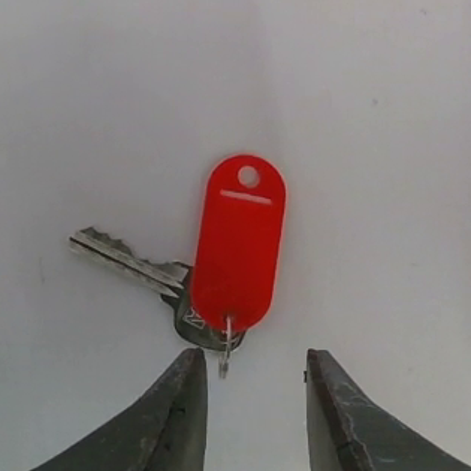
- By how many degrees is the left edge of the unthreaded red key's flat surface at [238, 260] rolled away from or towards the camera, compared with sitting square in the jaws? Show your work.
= Normal (right, down, forward): [0.13, -0.14, -0.98]
Line between the fingertips: [1.00, -0.01, -0.04]
Result: towards by 10 degrees
